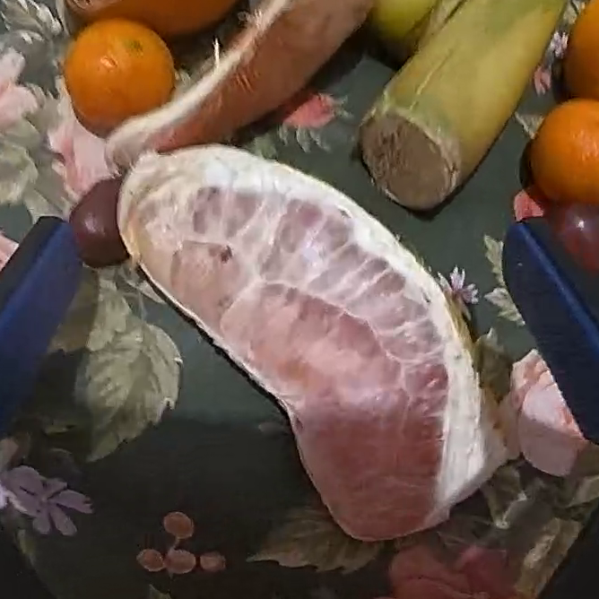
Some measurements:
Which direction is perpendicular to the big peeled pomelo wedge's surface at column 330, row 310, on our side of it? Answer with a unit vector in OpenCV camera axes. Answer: (0.03, -0.16, -0.99)
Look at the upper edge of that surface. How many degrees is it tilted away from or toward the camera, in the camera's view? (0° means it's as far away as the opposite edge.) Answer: 8° away.
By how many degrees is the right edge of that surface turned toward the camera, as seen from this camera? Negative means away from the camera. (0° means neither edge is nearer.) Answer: -5
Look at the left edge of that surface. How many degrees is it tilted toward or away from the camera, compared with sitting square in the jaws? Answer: 0°.
